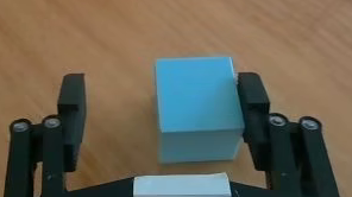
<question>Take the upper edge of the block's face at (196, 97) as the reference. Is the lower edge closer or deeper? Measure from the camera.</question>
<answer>closer</answer>
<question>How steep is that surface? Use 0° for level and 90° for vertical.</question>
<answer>0 degrees</answer>
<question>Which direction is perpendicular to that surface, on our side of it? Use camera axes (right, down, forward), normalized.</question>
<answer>x=0.04, y=-0.45, z=-0.89</answer>
